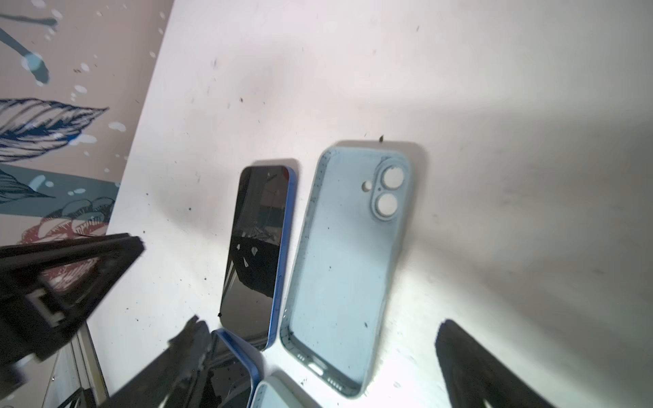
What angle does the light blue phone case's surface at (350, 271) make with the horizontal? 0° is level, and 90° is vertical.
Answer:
0 degrees.
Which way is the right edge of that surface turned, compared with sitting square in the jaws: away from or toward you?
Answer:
Toward me.
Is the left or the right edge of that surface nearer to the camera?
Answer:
The right edge.
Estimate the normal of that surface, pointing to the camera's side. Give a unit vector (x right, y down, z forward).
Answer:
[-0.54, -0.14, -0.83]
